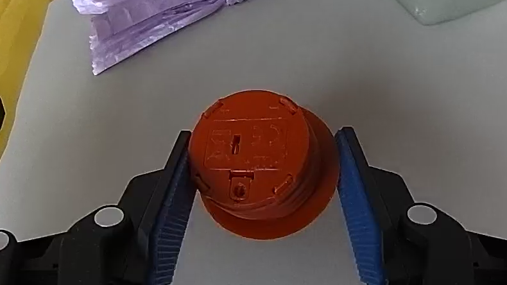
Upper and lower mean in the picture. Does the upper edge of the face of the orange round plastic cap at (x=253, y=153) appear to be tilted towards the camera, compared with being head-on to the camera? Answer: No.
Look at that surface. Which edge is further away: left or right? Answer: The left edge.
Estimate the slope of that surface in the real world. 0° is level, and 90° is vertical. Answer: 5°.
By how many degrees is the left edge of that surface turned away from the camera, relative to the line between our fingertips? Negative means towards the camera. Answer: 12
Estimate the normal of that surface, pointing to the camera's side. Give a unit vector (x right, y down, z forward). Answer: (-0.24, -0.36, -0.90)
